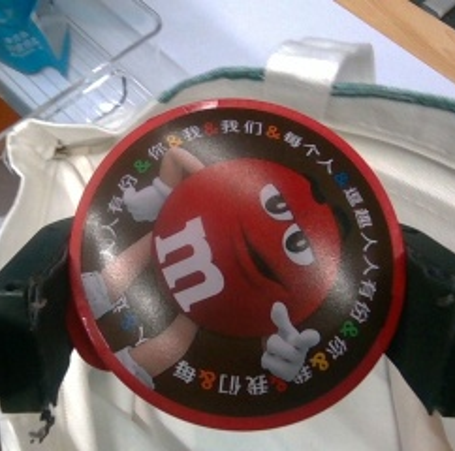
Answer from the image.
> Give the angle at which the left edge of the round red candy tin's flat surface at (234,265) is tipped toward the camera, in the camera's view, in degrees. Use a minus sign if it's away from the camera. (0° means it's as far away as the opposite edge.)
6
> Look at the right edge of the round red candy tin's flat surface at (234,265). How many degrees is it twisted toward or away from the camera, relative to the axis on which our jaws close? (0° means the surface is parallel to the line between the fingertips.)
toward by 1°
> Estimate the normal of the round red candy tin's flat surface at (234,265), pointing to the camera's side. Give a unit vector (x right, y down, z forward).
x=0.09, y=-0.17, z=-0.98
